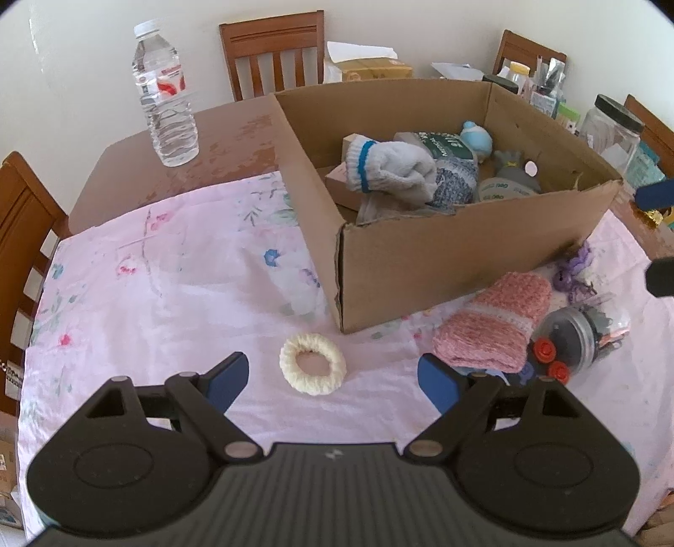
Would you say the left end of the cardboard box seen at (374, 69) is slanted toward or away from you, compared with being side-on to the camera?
Toward.
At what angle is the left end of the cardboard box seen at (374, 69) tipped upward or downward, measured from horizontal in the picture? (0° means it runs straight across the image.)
Down by 2 degrees.
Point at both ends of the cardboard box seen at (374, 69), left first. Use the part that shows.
(335, 71) and (413, 69)
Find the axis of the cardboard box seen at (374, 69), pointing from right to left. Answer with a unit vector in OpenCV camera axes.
(-0.96, 0.24, -0.17)
